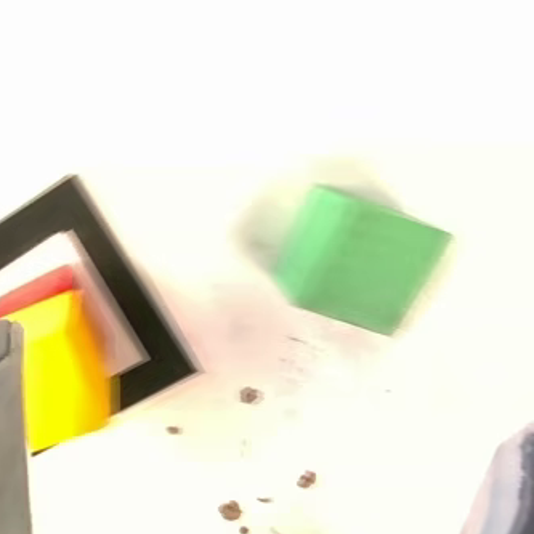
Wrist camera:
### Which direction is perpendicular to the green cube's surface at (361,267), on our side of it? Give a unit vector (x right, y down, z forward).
(0.18, 0.23, -0.95)

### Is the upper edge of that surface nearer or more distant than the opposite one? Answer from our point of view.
Nearer.

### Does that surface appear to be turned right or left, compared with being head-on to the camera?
Right.

